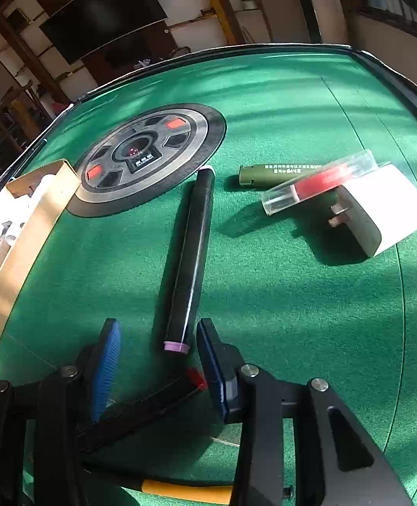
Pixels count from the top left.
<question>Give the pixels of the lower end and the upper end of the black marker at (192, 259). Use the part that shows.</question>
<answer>(174, 353) and (207, 165)</answer>
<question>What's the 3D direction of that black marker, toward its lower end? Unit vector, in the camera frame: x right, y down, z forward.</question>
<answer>[-0.12, 0.86, -0.50]</answer>
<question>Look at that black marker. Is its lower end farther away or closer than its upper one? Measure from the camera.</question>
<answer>Closer.</answer>
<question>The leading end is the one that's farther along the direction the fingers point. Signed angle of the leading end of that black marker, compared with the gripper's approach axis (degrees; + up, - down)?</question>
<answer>49</answer>
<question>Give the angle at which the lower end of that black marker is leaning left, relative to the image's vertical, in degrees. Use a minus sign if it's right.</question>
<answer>10</answer>
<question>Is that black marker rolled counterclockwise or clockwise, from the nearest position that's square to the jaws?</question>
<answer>Clockwise.</answer>
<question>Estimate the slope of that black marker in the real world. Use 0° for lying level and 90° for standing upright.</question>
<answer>0 degrees.</answer>
